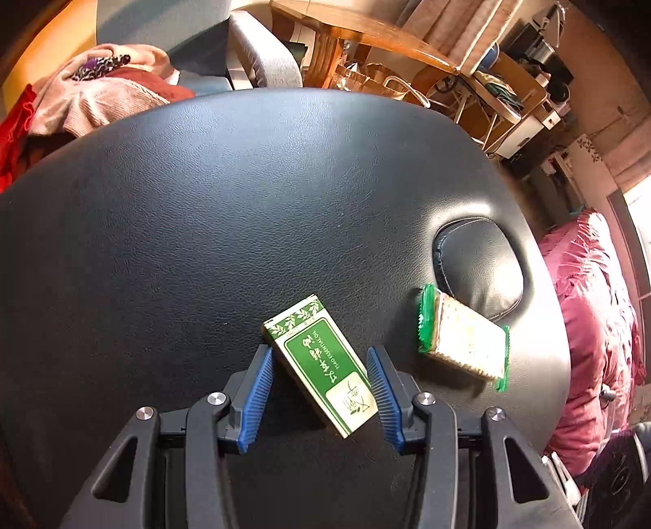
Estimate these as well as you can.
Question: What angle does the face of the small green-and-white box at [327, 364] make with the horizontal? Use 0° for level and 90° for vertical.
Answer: 2 deg

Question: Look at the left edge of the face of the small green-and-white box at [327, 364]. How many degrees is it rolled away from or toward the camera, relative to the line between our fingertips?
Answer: toward by 12 deg

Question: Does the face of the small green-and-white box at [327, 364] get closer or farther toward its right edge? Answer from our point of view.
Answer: farther

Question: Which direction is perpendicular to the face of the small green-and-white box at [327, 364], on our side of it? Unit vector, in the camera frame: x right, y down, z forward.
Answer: x=0.25, y=-0.38, z=-0.89

